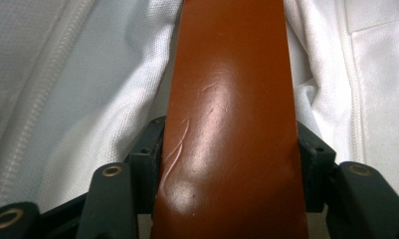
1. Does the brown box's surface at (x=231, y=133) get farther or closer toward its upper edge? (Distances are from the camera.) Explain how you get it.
Normal (right, down, forward): x=-0.07, y=-0.37, z=-0.93
Result: farther
